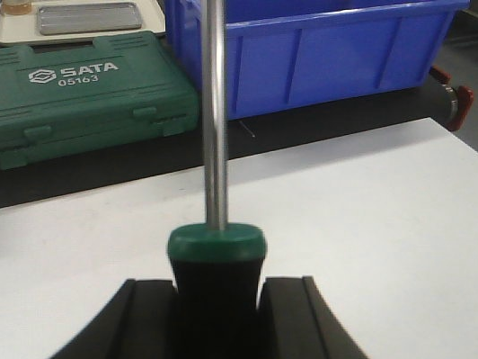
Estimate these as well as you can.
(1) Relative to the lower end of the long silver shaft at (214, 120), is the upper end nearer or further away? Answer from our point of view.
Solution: Further away.
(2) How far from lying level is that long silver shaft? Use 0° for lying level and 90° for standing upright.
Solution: 39°.
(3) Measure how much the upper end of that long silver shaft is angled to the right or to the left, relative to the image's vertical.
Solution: To the left by 1°.
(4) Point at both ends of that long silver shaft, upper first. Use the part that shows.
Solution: (211, 0) and (217, 229)
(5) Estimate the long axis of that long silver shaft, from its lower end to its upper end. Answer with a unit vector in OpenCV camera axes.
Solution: x=-0.03, y=-0.98, z=0.19
